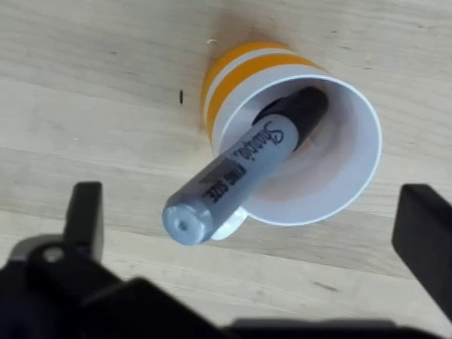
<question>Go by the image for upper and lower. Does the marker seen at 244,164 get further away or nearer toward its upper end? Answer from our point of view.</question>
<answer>Further away</answer>
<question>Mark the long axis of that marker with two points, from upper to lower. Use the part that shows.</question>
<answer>317,88 and 173,238</answer>
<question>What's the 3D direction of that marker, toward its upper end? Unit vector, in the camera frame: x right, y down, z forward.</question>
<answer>(0.43, -0.44, 0.79)</answer>
